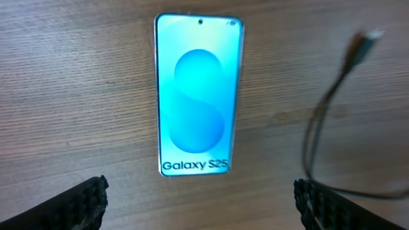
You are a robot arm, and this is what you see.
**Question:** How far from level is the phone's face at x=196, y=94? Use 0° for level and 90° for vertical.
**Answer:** 1°

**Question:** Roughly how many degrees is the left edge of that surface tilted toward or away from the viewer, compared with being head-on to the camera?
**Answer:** Toward the viewer by 6°

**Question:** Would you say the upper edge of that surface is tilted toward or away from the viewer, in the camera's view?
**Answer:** Toward the viewer

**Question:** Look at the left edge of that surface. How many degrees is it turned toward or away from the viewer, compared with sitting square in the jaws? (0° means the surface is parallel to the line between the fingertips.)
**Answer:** Toward the viewer by 8°

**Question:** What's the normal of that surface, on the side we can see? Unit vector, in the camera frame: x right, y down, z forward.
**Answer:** x=0.13, y=0.32, z=-0.94

